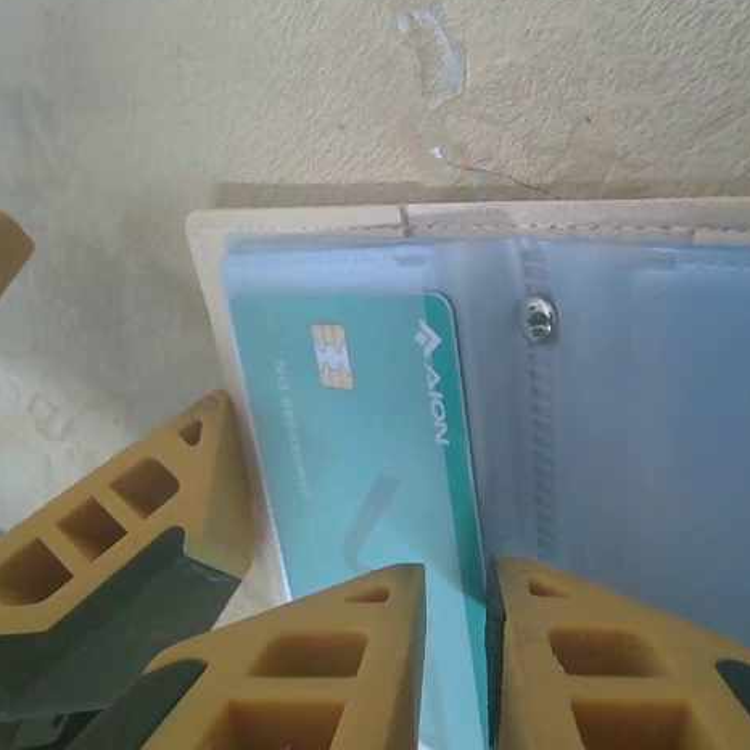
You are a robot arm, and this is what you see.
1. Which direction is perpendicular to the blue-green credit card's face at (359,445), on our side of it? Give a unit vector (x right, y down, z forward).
[-0.72, 0.30, -0.63]
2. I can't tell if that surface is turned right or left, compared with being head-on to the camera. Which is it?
Left.
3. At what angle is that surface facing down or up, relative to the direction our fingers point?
Up by 6 deg.
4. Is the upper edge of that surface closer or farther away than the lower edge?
Closer.
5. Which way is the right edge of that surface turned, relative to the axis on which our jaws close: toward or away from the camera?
Toward the camera.
